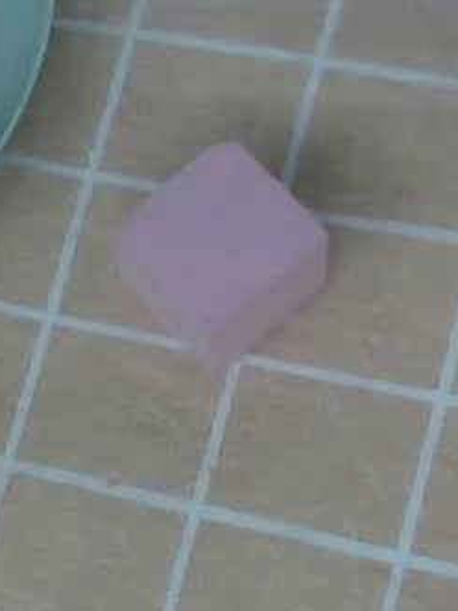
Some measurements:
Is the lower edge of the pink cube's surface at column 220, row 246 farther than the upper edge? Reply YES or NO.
NO

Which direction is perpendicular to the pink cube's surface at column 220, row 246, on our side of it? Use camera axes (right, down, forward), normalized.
[-0.04, -0.34, -0.94]

